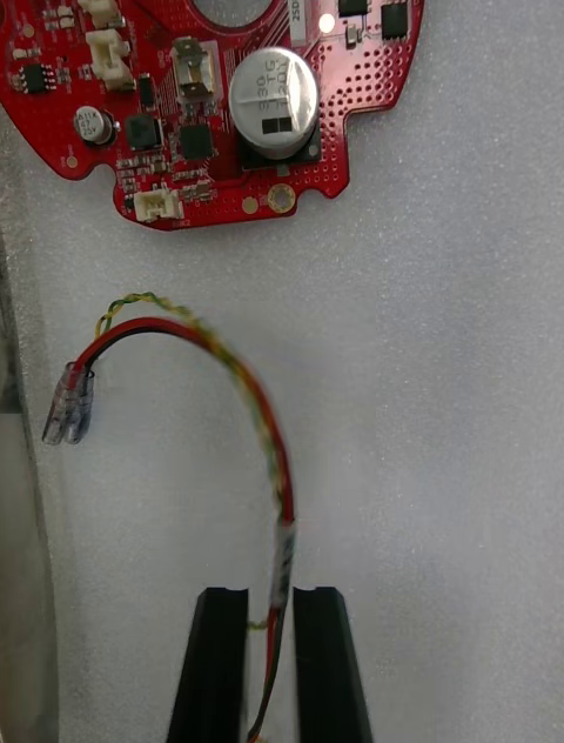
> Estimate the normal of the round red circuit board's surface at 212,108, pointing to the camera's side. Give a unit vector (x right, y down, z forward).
[-0.01, 0.28, -0.96]
